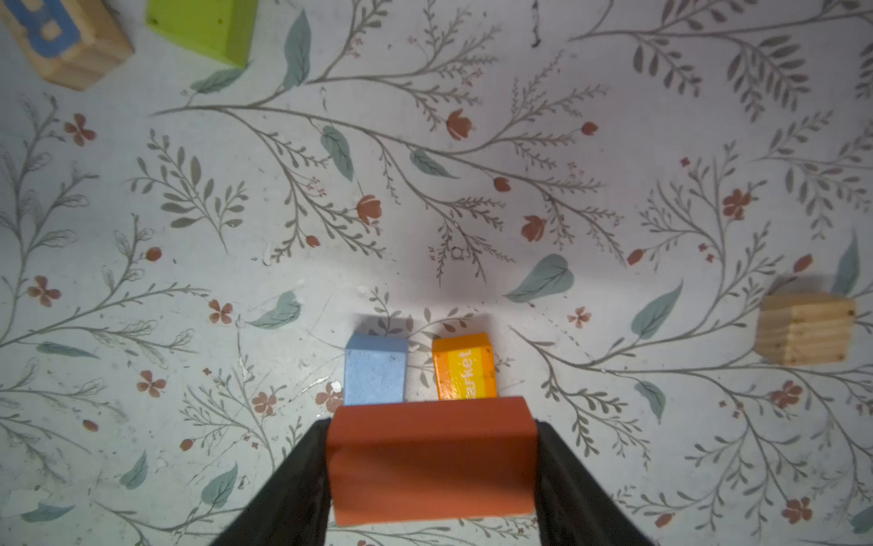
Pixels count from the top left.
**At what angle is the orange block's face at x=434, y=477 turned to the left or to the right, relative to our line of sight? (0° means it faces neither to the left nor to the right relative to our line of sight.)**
6 degrees right

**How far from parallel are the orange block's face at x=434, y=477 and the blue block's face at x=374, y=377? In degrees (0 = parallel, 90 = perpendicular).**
3 degrees

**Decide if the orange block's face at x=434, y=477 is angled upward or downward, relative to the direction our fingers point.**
up

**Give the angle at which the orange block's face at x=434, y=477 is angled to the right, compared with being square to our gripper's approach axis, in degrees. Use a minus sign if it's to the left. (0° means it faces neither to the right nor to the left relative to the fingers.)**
3

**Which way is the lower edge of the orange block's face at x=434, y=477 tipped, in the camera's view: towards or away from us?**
away

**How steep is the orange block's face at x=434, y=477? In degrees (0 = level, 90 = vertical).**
3 degrees

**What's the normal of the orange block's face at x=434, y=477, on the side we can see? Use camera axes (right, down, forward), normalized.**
x=0.07, y=0.25, z=-0.97

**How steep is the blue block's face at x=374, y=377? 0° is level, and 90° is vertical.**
0 degrees

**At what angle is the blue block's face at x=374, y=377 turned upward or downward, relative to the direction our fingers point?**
15 degrees up

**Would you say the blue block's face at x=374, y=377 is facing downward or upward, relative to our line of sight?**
down

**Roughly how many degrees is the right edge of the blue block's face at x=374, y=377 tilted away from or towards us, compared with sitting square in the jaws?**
0 degrees

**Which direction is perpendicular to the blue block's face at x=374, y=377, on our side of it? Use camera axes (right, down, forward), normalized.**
x=0.02, y=0.22, z=-0.97

